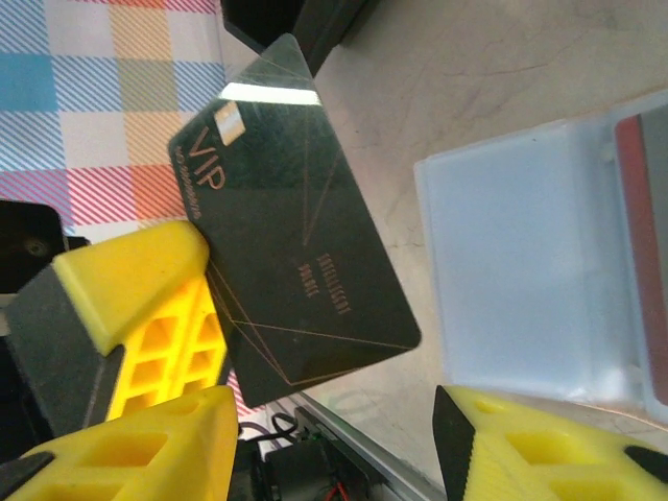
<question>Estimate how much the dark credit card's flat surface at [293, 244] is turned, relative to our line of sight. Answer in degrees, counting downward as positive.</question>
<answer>-2</answer>
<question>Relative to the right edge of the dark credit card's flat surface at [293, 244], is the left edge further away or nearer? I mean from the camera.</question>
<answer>further away</answer>
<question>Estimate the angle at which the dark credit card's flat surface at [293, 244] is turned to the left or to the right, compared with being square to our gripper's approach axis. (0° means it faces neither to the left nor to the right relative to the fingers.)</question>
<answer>33° to the left</answer>
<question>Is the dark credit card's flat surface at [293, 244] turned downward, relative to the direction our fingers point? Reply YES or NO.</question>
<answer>NO</answer>
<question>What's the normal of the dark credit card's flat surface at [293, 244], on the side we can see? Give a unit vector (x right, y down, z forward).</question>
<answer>(-0.49, -0.02, -0.87)</answer>
